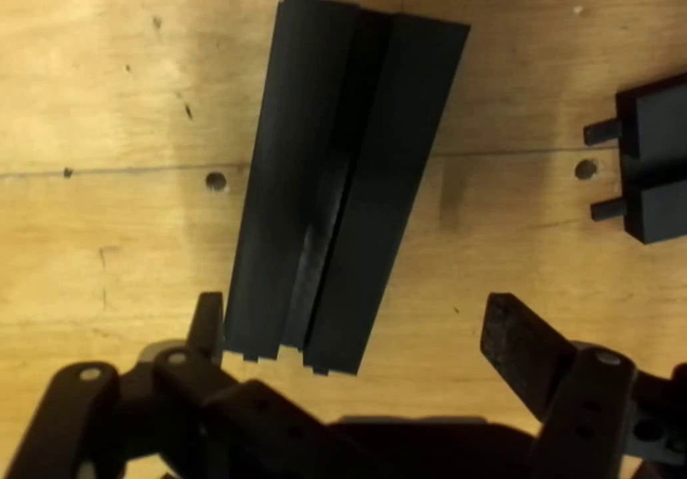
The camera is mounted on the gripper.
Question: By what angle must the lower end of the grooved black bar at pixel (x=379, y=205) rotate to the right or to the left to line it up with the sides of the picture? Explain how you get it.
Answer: Ends: lower (x=329, y=372); upper (x=435, y=19)
Result: Turn it 17° right

